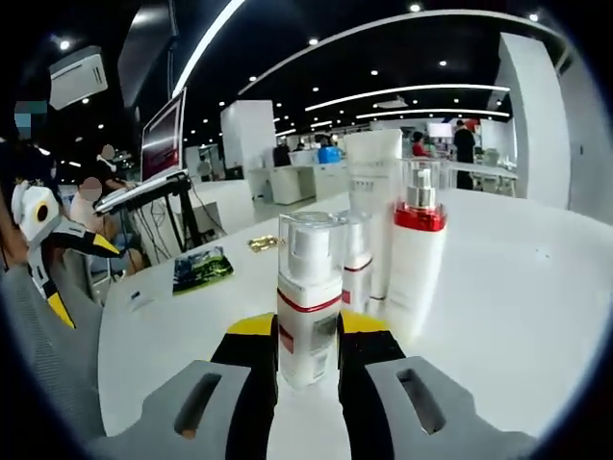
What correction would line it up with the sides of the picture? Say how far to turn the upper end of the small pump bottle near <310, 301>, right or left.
Turn it left by 4 degrees

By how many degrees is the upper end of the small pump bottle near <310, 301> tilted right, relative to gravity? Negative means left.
11

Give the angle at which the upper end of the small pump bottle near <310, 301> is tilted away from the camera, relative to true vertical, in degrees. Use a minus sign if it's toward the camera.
10

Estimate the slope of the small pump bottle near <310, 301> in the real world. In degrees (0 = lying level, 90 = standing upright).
75 degrees

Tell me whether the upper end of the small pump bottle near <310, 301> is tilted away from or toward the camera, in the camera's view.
Toward

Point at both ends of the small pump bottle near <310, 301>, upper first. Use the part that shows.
<316, 212> and <302, 388>

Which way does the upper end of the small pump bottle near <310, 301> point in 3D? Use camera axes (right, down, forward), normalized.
(0.06, -0.98, -0.19)

